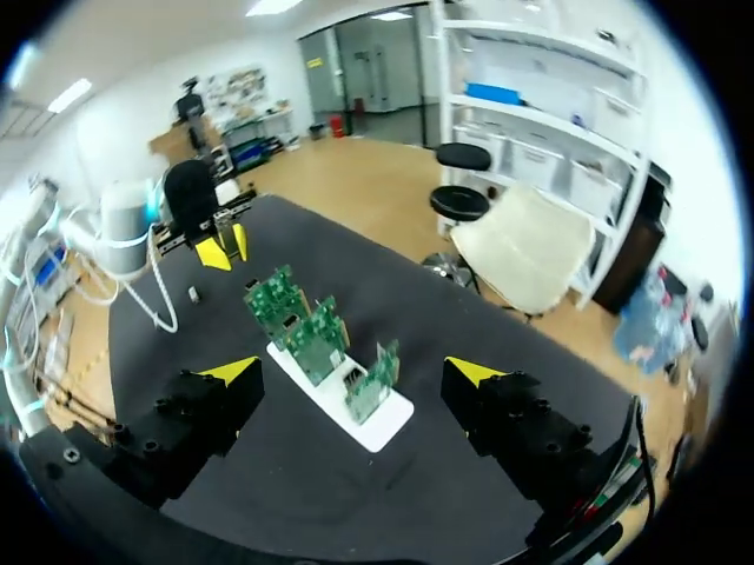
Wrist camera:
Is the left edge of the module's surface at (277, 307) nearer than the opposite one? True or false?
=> True
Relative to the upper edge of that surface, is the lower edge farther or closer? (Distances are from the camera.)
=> Farther
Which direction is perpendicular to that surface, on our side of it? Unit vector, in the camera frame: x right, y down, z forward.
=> x=0.78, y=0.41, z=-0.47
